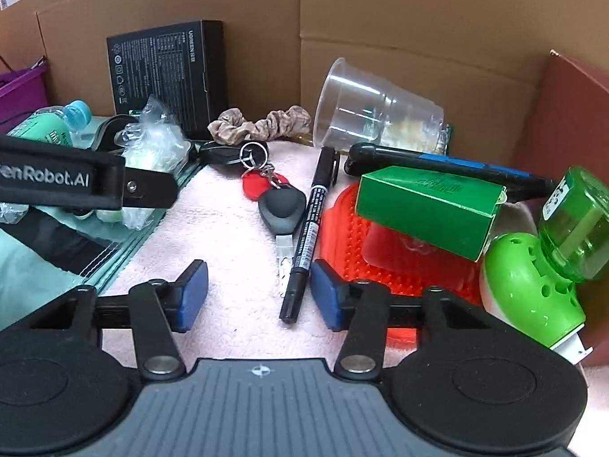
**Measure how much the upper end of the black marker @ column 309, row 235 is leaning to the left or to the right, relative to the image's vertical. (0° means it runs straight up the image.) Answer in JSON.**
{"direction": "right", "degrees": 14}

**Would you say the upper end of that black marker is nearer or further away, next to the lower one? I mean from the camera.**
Further away

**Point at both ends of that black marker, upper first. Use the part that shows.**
column 329, row 147 and column 285, row 322

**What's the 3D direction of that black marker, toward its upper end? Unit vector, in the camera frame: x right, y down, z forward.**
x=0.19, y=-0.71, z=0.68

